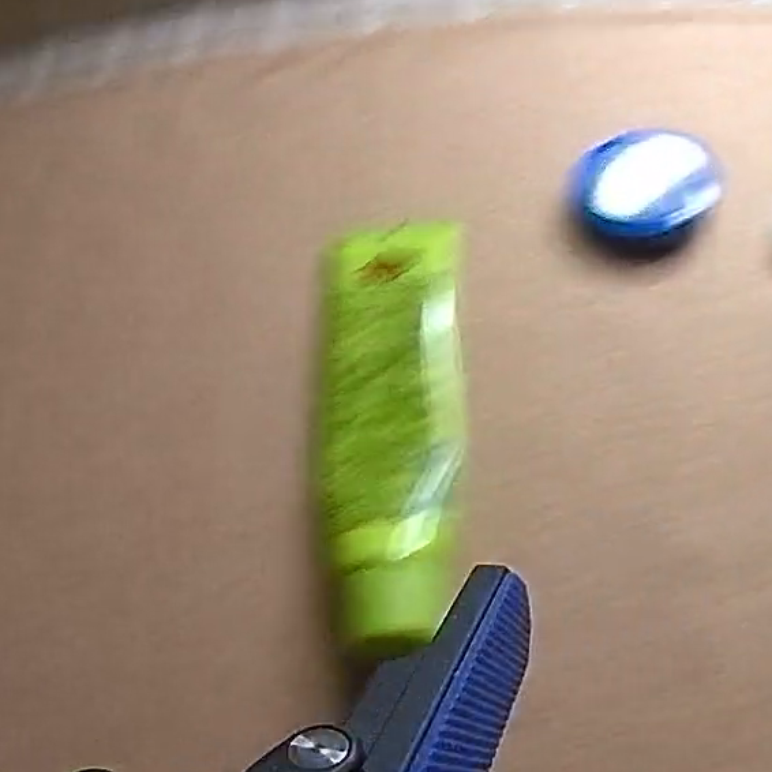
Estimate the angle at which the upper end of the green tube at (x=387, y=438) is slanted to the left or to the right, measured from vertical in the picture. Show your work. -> Ends: upper (x=397, y=220); lower (x=392, y=656)
Result: 1° right.
